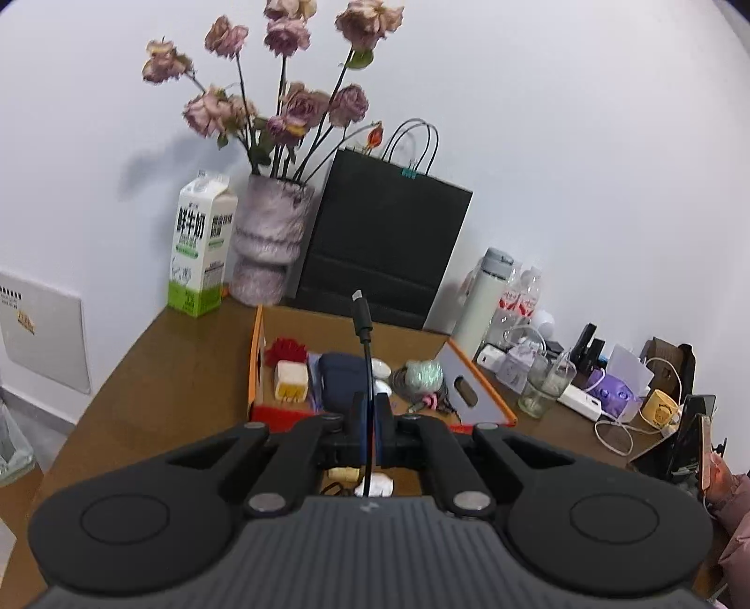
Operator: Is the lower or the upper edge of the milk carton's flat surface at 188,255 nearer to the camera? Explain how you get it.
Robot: Normal (right, down, forward): [-0.18, 0.30, -0.94]
Result: Upper
